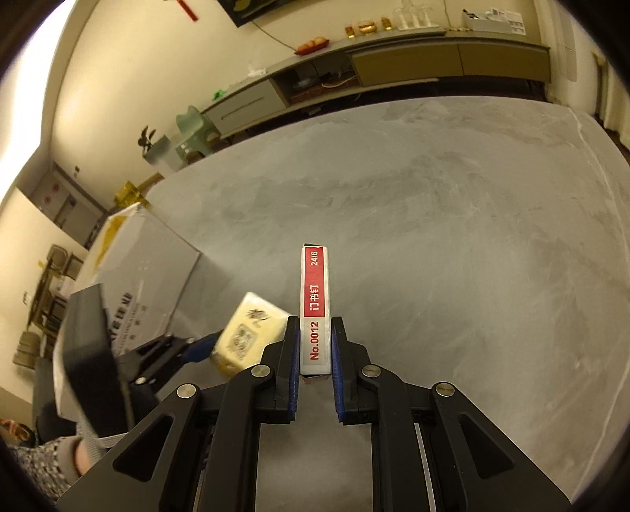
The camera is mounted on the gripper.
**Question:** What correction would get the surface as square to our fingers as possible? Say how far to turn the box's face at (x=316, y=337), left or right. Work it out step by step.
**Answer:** Normal (right, down, forward): (-0.02, -0.47, -0.88)
Fingers: (-0.01, -0.24, 0.97)
Result: Turn it 3 deg right

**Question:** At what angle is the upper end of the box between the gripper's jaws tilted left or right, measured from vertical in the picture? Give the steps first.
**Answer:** Ends: upper (x=316, y=245); lower (x=315, y=375)
Result: 1 deg right

